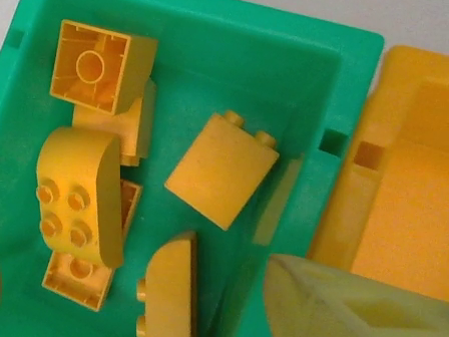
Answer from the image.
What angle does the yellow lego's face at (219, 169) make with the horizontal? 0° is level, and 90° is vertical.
2 degrees.
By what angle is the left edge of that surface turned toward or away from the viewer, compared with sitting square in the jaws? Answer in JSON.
{"direction": "away", "degrees": 14}
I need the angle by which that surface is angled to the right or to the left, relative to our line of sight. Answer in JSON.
{"direction": "left", "degrees": 1}
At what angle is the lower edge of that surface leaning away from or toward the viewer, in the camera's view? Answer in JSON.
{"direction": "none", "degrees": 0}
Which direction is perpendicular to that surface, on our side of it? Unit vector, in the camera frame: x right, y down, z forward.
(0.00, 0.00, -1.00)
